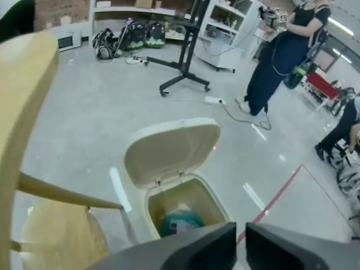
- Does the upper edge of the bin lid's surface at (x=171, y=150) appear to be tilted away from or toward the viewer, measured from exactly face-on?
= toward
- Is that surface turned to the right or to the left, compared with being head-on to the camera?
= right
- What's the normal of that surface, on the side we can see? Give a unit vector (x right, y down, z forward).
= (0.35, 0.79, -0.51)
